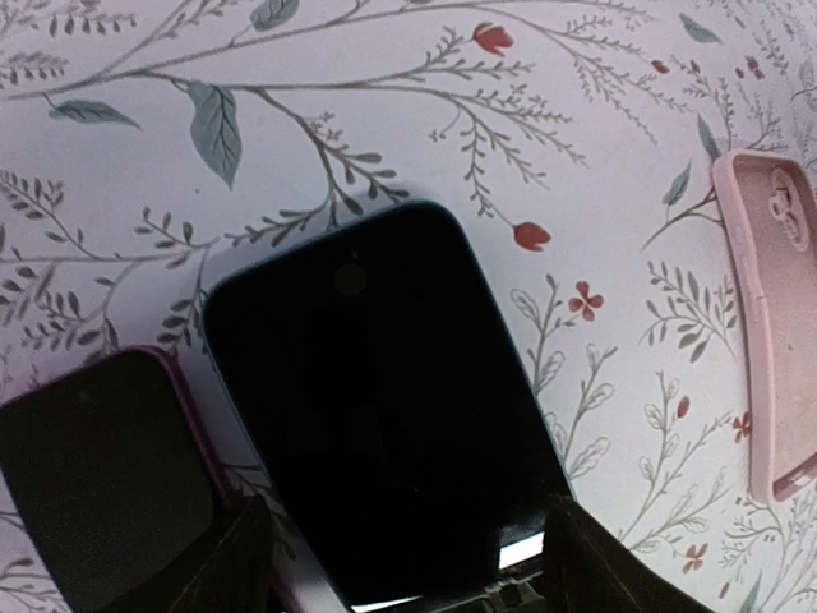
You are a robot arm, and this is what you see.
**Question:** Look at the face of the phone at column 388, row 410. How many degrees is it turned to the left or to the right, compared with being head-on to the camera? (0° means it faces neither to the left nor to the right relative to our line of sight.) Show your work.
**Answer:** Normal (right, down, forward): [0.16, -0.08, -0.98]
Result: To the right by 7 deg.

